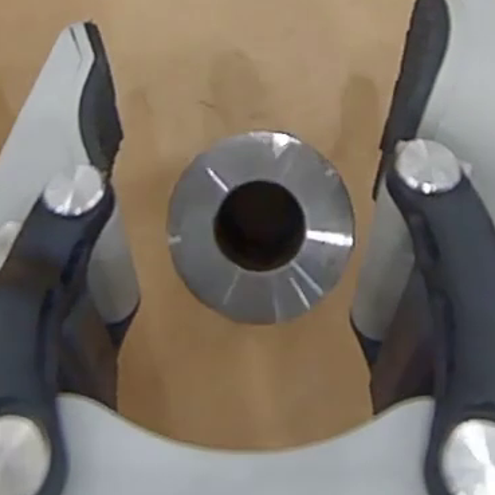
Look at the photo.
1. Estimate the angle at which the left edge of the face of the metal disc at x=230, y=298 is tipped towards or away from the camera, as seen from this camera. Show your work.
Normal (right, down, forward): [-0.07, 0.13, -0.99]
Result: Away from the camera by 6 degrees.
